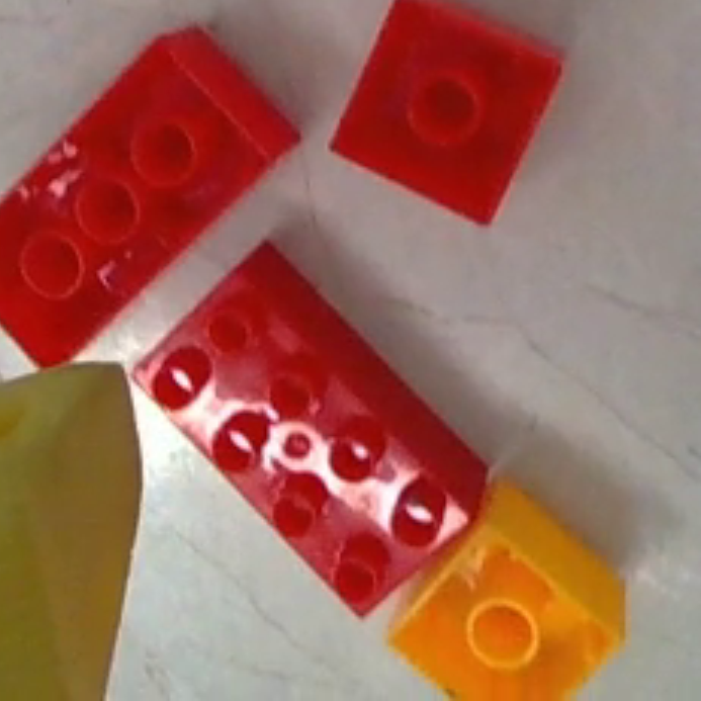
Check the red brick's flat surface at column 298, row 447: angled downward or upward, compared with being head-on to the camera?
Downward.
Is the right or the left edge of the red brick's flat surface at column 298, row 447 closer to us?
The right edge.
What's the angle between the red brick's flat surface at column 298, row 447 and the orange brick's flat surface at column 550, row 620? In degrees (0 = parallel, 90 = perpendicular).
2 deg.
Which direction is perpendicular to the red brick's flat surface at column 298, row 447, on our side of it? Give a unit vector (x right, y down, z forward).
x=-0.26, y=0.35, z=-0.90
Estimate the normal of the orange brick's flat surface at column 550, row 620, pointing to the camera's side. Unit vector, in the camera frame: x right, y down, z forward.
x=-0.27, y=0.32, z=-0.91
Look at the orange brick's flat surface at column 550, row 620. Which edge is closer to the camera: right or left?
The right edge.
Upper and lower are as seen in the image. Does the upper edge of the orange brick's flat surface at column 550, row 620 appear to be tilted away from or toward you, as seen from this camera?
Toward me.
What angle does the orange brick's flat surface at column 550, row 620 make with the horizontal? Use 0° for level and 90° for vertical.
3 deg.
